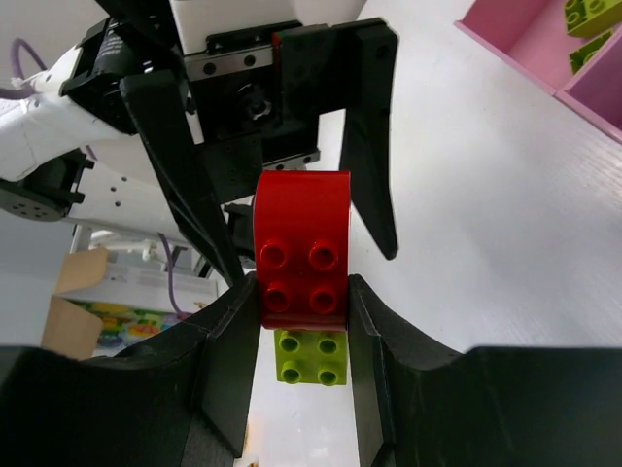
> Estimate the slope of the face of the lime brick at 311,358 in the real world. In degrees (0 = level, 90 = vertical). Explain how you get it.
Normal (right, down, forward): (-0.10, 0.44, -0.89)
Up: (-0.85, -0.24, -0.47)
Result: 66 degrees.
